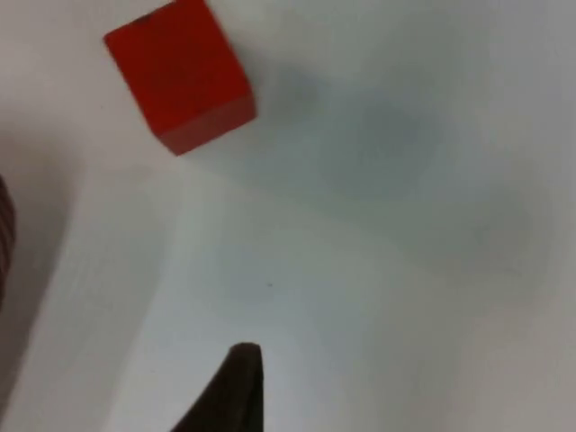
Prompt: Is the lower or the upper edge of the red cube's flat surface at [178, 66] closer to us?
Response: lower

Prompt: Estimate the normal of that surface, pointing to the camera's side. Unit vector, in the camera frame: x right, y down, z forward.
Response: [0.03, -0.10, -0.99]

